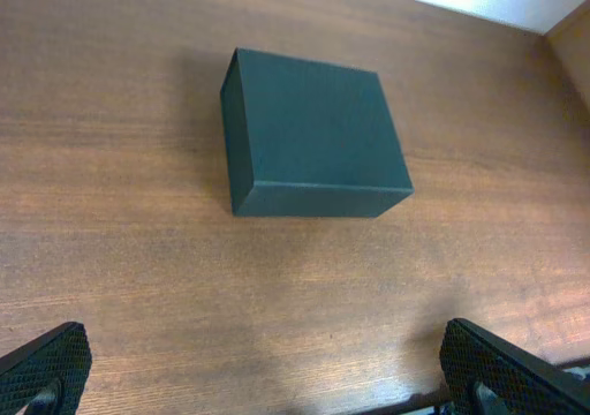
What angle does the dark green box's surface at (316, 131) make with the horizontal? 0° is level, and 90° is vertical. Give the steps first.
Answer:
Normal (right, down, forward): x=0.41, y=-0.41, z=-0.82
Up: x=0.40, y=-0.40, z=-0.82
Result: 1 degree.
